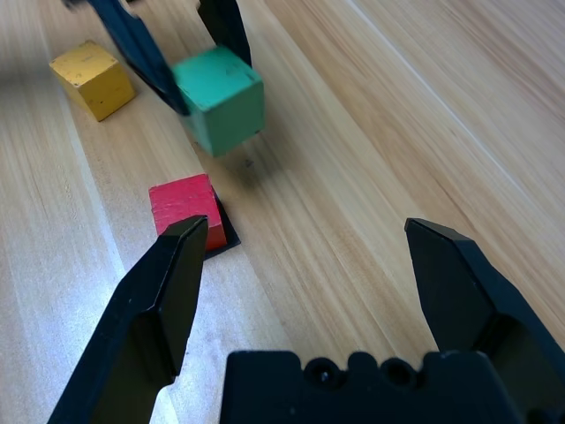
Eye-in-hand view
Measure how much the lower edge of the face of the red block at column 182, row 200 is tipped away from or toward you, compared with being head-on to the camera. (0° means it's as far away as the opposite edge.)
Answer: toward me by 27°
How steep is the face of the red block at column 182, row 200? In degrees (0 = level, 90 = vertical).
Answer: 2°
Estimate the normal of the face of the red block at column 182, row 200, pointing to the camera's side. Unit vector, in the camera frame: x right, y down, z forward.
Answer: (0.03, -0.41, -0.91)
